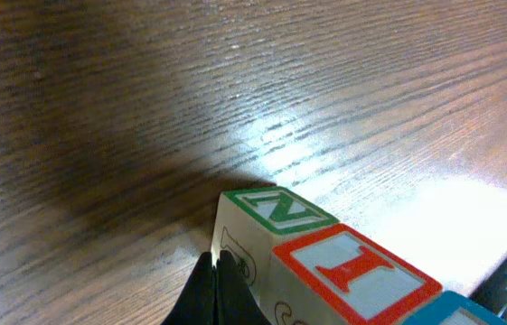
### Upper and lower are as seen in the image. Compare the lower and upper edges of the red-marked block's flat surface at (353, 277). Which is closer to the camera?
Lower.

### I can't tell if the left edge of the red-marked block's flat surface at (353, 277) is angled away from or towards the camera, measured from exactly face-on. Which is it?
Towards.

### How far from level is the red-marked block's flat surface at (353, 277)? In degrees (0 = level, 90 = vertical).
88 deg.

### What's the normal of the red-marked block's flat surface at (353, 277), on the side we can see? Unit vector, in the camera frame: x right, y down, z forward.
(0.12, -0.94, -0.33)

